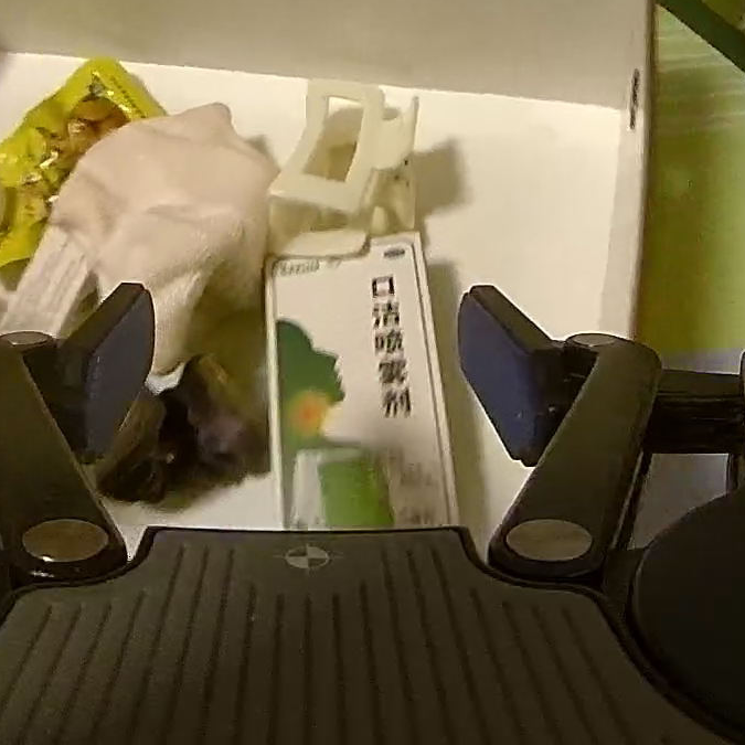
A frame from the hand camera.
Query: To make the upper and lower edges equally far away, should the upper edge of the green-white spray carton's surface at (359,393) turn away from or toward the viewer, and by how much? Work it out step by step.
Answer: Normal (right, down, forward): (-0.12, -0.36, -0.92)
Result: turn it toward the viewer by 20 deg
